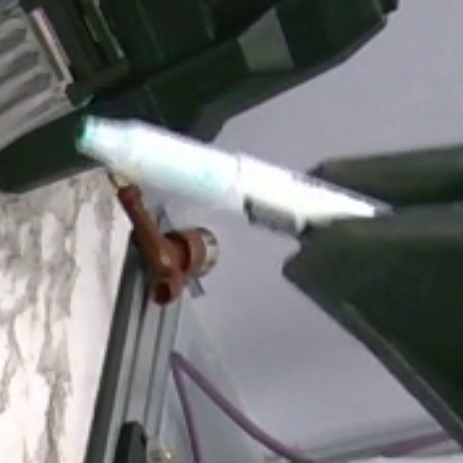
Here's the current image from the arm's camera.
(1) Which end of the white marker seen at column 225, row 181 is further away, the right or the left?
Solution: Right
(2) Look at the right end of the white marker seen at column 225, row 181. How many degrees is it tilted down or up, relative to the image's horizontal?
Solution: 17 degrees down
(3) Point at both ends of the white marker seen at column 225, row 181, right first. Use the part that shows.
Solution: column 379, row 228 and column 78, row 136
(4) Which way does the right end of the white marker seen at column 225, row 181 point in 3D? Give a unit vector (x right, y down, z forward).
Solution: x=0.87, y=0.30, z=0.40
